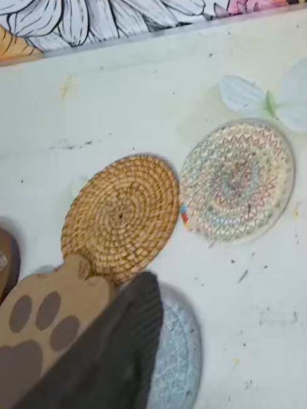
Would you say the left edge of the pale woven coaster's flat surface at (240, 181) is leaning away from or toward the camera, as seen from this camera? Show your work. Normal (right, down, forward): (-0.46, -0.40, -0.79)
Result: away from the camera
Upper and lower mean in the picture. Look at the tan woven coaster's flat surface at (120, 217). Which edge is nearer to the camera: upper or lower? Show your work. Normal (right, down, forward): (-0.46, -0.39, -0.80)
Result: the lower edge
